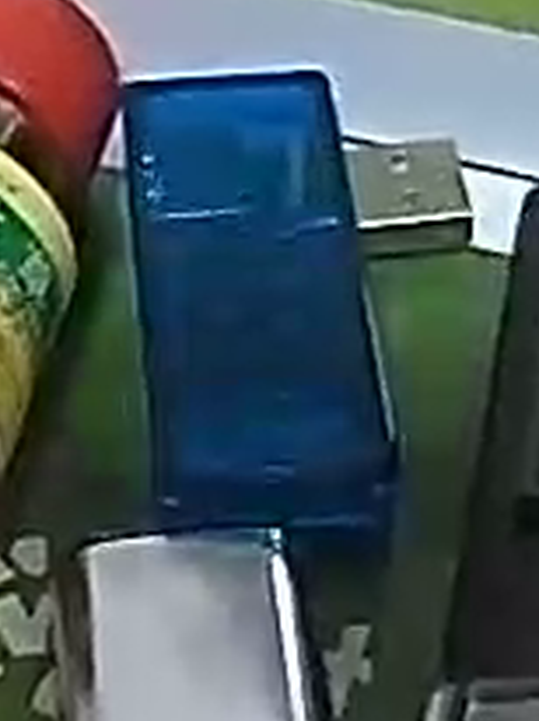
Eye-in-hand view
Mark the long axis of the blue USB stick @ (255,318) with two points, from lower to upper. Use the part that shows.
(286,570) and (222,66)
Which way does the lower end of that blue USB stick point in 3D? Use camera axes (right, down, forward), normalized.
x=0.10, y=0.78, z=-0.61
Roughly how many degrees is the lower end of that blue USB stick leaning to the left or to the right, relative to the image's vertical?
right by 7 degrees
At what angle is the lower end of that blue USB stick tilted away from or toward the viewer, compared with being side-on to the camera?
toward by 40 degrees
